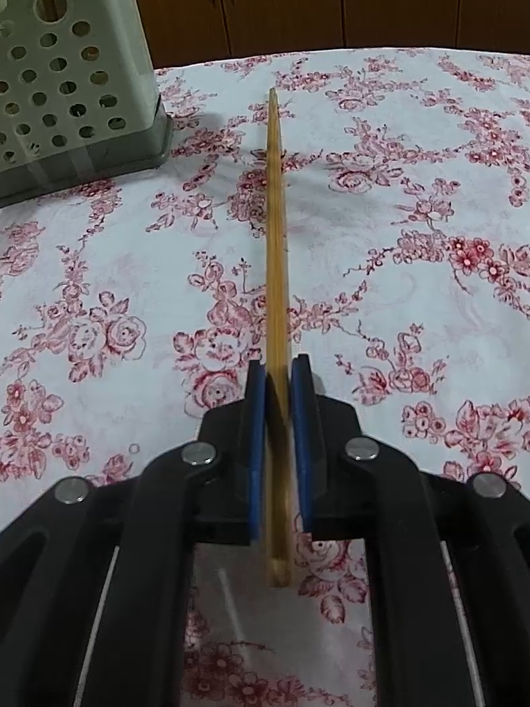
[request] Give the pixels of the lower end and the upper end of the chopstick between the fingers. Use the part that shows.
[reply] <281, 586> and <273, 88>
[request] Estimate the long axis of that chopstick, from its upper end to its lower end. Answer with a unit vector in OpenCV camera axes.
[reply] [0.00, 0.87, -0.49]
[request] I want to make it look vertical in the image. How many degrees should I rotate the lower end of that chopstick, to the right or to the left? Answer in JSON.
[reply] {"turn": "left", "degrees": 1}
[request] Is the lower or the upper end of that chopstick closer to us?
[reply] lower
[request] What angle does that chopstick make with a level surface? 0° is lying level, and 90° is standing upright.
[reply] 1°
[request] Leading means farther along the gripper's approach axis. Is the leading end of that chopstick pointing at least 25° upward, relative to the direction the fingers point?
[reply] yes
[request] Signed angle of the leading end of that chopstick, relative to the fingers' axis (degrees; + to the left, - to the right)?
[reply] 1
